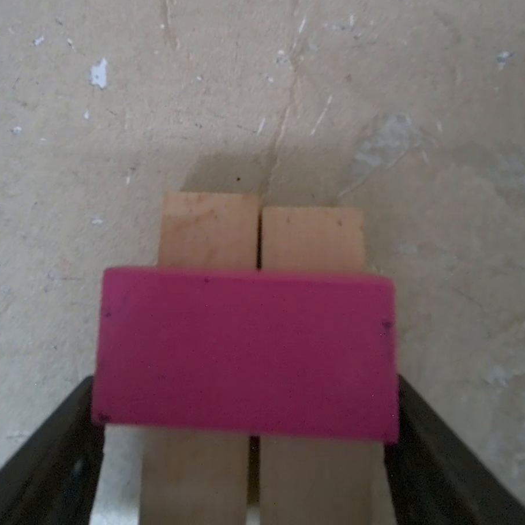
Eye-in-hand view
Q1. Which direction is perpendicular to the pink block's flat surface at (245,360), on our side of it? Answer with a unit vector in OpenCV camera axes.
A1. x=-0.01, y=0.04, z=-1.00

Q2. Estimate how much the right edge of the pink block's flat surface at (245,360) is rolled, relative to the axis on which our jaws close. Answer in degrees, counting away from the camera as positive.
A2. -4

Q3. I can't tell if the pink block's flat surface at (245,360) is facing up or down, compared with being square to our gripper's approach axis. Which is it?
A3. Up

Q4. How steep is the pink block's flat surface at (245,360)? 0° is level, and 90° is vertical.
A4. 0 degrees

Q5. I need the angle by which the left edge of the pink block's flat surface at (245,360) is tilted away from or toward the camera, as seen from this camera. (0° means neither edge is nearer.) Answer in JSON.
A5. {"direction": "away", "degrees": 3}

